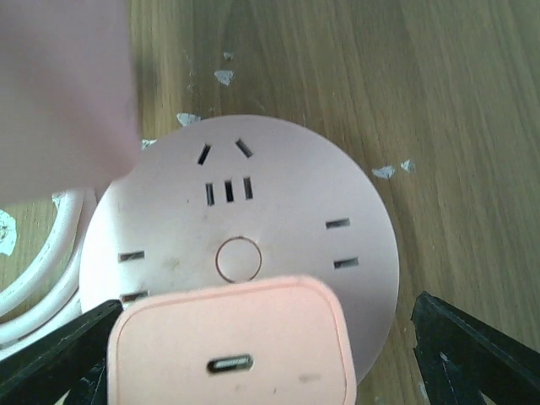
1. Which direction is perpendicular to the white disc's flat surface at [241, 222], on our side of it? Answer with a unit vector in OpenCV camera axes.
x=-0.01, y=-0.25, z=-0.97
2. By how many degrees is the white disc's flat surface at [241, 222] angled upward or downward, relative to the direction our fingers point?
41° up
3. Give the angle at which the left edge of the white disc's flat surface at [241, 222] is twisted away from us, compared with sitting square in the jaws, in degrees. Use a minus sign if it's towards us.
0
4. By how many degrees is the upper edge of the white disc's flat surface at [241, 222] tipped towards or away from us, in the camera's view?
11° away
